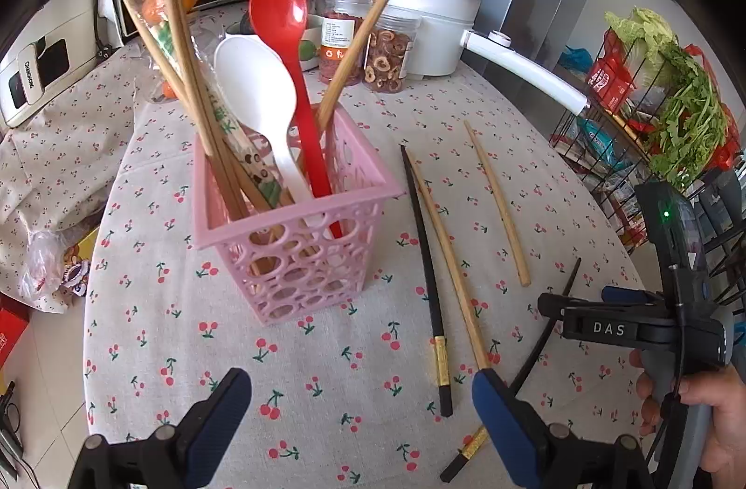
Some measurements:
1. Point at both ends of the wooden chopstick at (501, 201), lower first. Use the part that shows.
(527, 286) and (465, 120)
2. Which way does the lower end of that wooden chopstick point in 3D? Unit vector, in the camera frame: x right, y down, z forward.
[0.02, 0.82, -0.57]
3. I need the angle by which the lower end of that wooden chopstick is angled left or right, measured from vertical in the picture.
Right by 20°
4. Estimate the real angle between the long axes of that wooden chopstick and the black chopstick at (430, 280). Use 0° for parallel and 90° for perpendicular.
3°
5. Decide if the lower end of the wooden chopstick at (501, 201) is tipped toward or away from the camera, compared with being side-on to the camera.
Toward the camera
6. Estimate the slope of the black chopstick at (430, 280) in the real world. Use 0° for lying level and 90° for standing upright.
1°
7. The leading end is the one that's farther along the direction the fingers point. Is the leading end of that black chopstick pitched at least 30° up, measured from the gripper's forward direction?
Yes
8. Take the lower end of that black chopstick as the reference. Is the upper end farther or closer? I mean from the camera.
Farther
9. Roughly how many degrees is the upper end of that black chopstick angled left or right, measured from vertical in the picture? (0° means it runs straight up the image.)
Left by 9°
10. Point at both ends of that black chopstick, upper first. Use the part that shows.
(401, 145) and (447, 417)
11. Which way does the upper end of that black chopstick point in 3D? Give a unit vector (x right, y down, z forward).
[-0.06, -0.82, 0.57]
